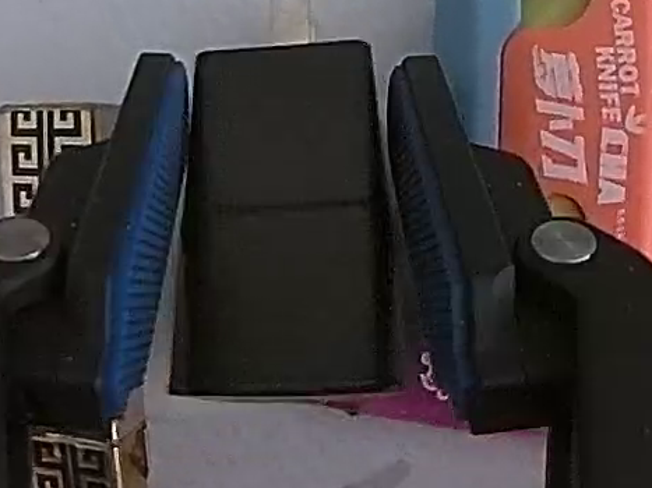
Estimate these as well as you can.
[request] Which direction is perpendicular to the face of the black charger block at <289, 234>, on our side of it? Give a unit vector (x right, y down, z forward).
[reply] x=-0.12, y=-0.17, z=-0.98
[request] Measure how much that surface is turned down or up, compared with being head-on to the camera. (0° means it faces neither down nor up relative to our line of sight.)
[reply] up by 11 degrees
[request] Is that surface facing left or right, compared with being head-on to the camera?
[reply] left
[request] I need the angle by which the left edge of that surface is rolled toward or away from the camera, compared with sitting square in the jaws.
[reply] away by 10 degrees
